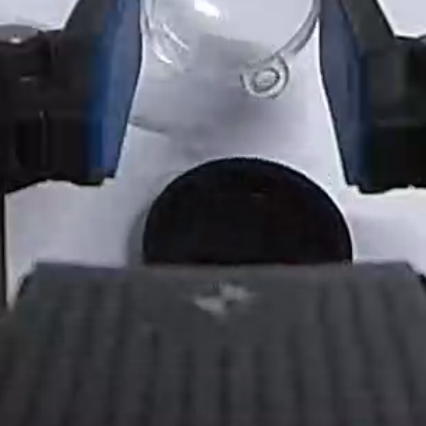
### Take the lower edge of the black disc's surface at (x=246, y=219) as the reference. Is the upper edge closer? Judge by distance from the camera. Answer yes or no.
no

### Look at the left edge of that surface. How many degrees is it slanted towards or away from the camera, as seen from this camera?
9 degrees towards

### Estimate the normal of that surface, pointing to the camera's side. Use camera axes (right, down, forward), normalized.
x=0.12, y=-0.42, z=-0.90

